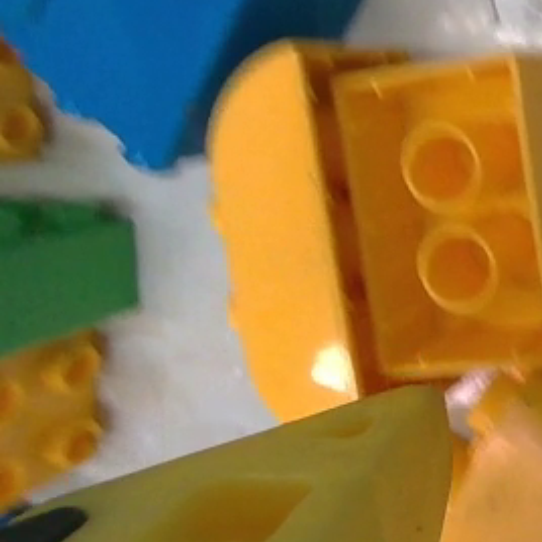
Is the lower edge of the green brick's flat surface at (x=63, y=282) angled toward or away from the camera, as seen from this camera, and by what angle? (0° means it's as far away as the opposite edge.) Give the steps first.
Normal (right, down, forward): [0.77, 0.06, -0.63]
Result: Away from the camera by 5 degrees.
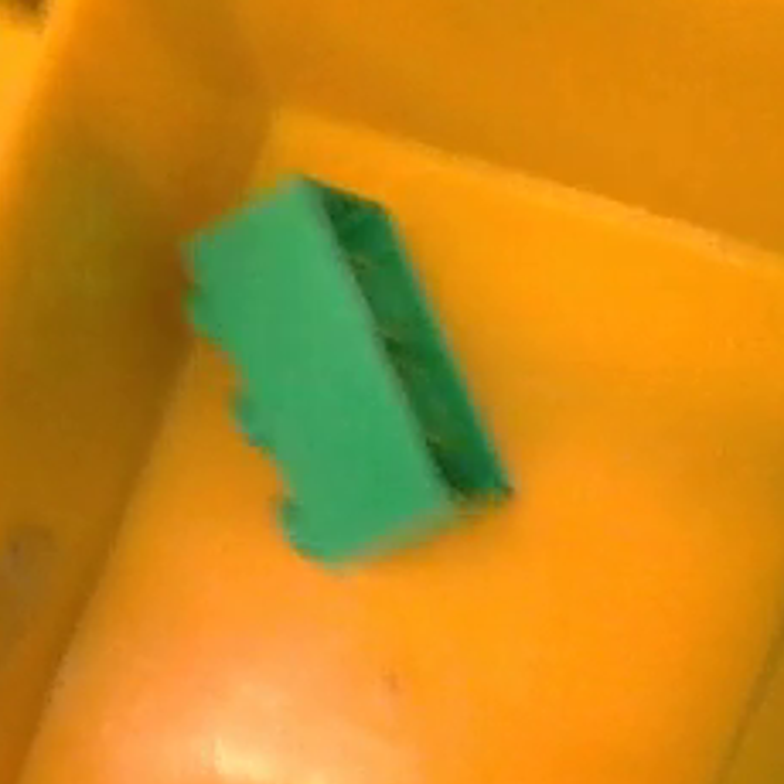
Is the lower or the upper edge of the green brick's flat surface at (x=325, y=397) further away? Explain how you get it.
Normal (right, down, forward): [-0.20, -0.20, -0.96]
Result: The upper edge.
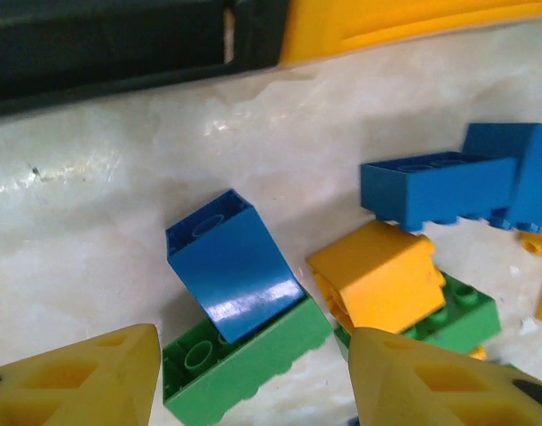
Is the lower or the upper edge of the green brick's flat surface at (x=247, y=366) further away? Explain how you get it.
Normal (right, down, forward): [0.29, 0.24, -0.93]
Result: The lower edge.
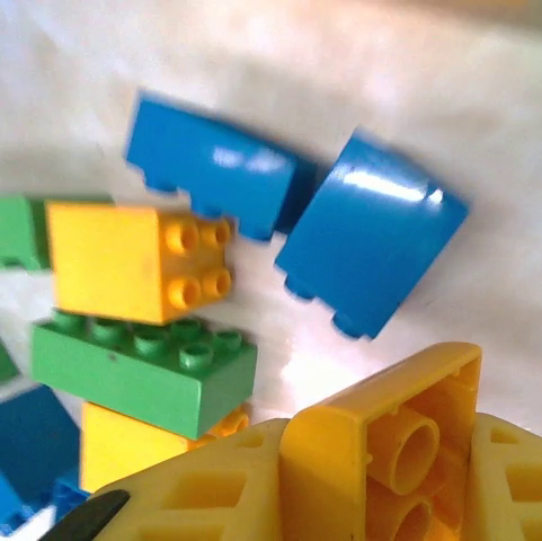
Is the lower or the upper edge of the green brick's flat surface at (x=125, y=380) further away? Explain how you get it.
Normal (right, down, forward): [-0.46, 0.12, -0.88]
Result: The lower edge.
